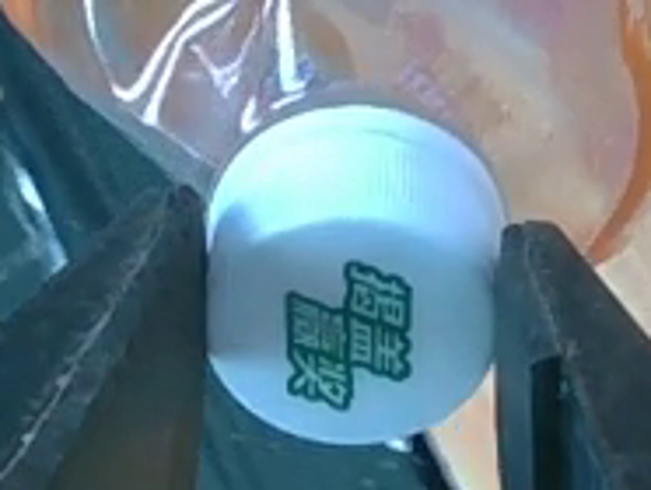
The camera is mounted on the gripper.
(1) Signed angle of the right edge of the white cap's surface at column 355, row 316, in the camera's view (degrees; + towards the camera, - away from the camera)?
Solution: 3
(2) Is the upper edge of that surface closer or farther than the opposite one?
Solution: Closer.
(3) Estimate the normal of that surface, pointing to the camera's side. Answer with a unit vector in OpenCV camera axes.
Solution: (-0.07, 0.41, -0.91)
